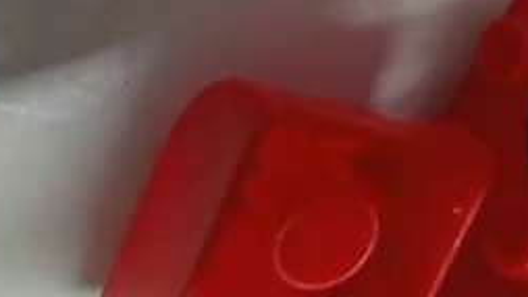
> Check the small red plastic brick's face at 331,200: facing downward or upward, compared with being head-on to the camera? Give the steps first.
Normal (right, down, forward): (0.28, 0.55, -0.79)
Result: down
